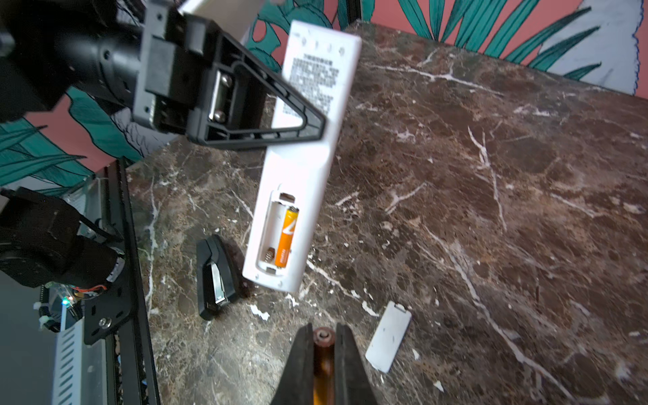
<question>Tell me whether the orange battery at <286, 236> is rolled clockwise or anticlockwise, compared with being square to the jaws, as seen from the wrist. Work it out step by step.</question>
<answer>Ends: upper <293, 206>; lower <279, 267>
Axis, lower to upper (right, down, forward): [0.26, -0.95, -0.16]
Fingers: [-0.02, -0.42, 0.91]
Result: clockwise</answer>
